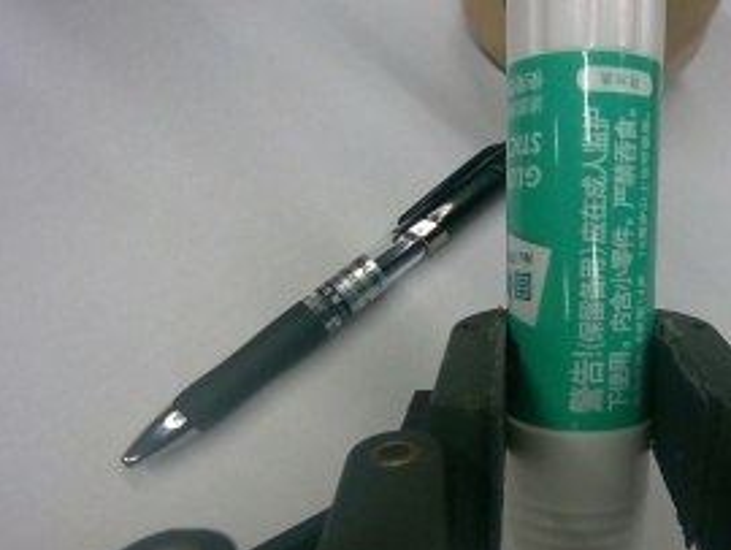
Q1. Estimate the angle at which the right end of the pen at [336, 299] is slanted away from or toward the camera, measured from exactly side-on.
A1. Away from the camera by 13°.

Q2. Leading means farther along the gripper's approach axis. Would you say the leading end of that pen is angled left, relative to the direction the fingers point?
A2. Nope.

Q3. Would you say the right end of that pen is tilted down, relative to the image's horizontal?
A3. Nope.

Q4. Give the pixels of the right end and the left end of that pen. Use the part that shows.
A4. [514, 157] and [128, 467]

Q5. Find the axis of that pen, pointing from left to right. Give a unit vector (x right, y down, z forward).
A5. (0.74, -0.62, 0.25)

